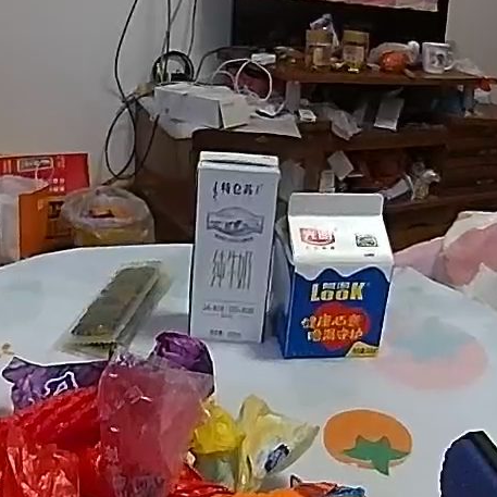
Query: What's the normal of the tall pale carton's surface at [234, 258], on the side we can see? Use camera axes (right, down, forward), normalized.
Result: [0.00, 0.37, -0.93]
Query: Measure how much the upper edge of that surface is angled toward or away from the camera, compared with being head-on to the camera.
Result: Toward by 23 deg.
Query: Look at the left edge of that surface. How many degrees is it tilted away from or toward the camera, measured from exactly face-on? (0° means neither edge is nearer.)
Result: Away by 1 deg.
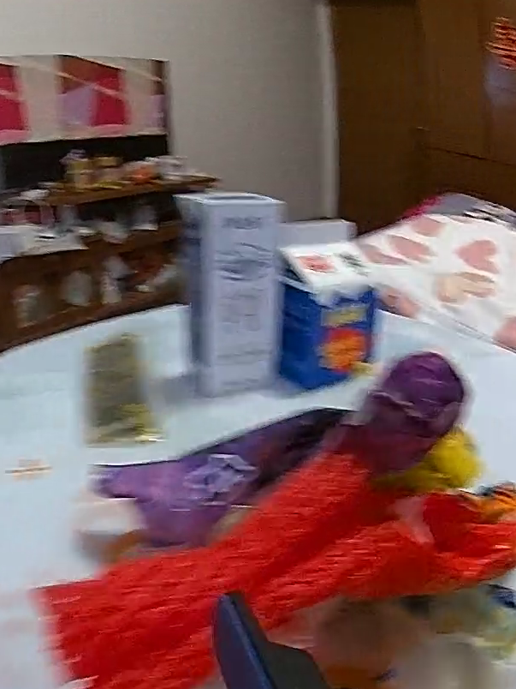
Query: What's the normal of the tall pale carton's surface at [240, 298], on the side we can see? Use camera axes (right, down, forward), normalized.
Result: [0.48, 0.33, -0.81]
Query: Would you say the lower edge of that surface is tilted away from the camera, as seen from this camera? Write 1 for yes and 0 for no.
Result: 1
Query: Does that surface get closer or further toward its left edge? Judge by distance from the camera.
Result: Closer.
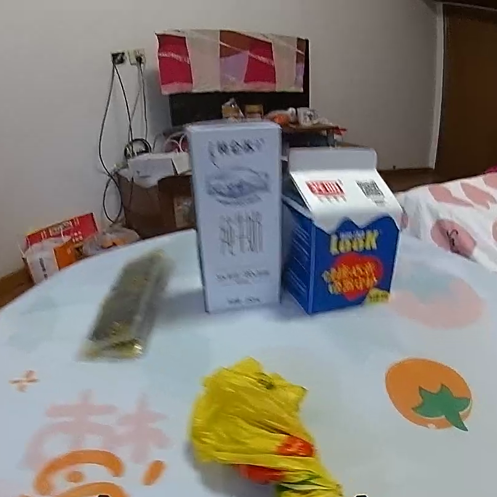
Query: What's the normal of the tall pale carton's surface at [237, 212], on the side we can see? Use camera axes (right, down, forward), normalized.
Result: [0.18, 0.36, -0.91]
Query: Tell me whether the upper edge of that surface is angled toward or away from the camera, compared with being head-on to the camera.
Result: Toward.
